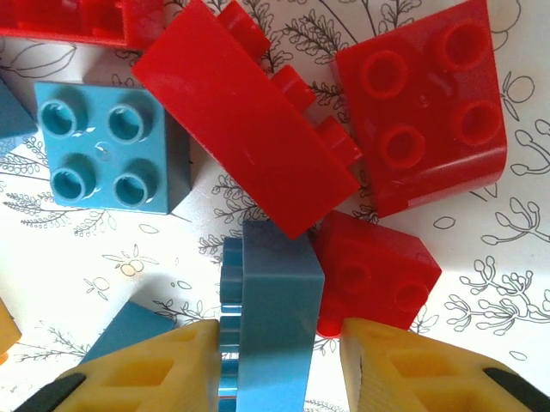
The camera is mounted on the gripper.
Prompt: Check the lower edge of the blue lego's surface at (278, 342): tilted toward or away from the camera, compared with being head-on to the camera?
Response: Away from the camera

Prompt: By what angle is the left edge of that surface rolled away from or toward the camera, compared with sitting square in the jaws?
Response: Toward the camera by 6 degrees

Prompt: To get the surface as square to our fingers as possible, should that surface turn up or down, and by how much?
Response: Turn it down by 4 degrees

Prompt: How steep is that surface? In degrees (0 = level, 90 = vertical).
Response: 10 degrees

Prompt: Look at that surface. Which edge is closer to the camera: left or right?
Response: The left edge

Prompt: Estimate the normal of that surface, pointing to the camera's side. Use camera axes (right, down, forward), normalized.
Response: x=0.10, y=0.36, z=-0.93

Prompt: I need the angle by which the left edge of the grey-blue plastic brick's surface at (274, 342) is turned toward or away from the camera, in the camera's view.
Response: Toward the camera by 8 degrees

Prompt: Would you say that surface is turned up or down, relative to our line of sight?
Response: Down

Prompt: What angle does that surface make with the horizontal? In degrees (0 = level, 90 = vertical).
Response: 10 degrees

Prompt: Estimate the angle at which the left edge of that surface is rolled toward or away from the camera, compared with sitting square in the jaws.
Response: Toward the camera by 6 degrees

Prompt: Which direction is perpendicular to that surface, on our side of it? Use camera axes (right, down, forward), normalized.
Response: x=0.10, y=0.36, z=-0.93

